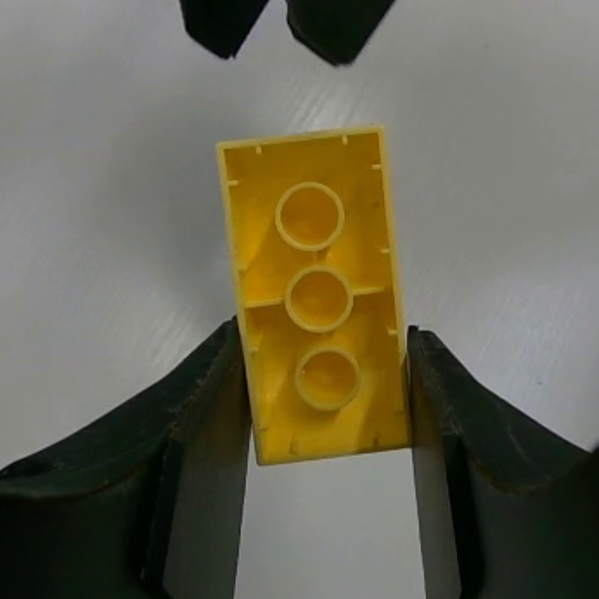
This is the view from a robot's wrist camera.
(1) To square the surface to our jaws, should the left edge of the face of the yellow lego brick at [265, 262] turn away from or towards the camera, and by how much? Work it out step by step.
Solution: Normal (right, down, forward): x=0.00, y=0.10, z=-0.99
Line between the fingertips: x=1.00, y=-0.01, z=-0.09
Result: turn it away from the camera by 5°
